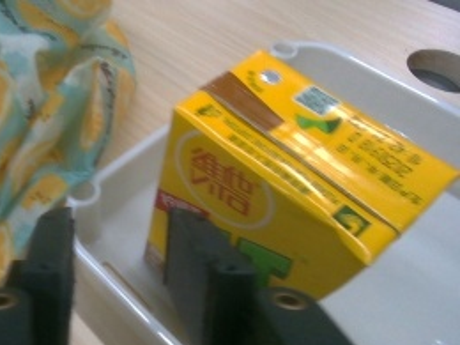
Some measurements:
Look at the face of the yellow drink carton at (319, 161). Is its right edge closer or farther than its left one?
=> Farther
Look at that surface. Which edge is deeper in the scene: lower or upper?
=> The upper edge
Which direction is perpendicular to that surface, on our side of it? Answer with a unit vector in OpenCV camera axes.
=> [0.25, -0.56, -0.79]
